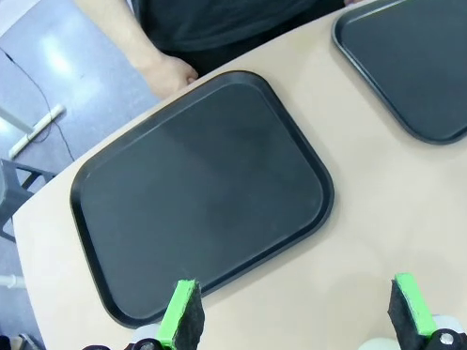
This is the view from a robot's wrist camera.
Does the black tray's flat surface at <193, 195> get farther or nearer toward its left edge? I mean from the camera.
Farther.

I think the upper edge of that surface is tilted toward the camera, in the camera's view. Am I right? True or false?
False.

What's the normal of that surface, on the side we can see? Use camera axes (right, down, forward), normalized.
x=-0.26, y=-0.32, z=-0.91

